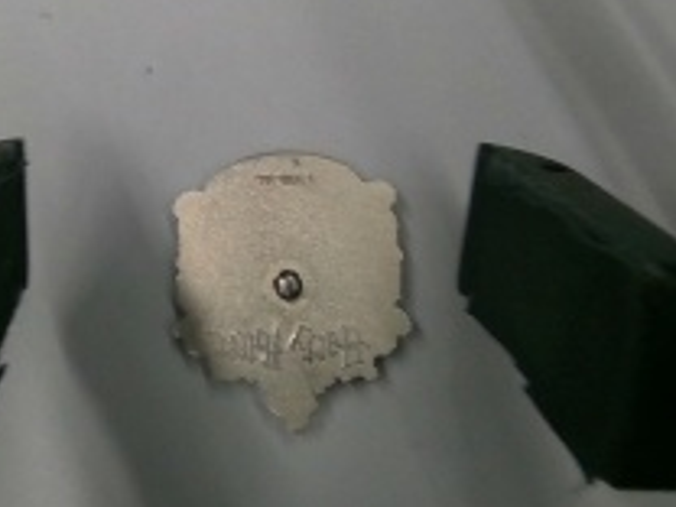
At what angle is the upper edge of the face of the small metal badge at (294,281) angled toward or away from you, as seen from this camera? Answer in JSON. {"direction": "away", "degrees": 7}
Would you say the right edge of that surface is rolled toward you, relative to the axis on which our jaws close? yes
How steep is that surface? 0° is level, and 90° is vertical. 4 degrees
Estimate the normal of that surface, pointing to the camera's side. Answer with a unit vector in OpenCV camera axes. (0.04, -0.16, -0.99)
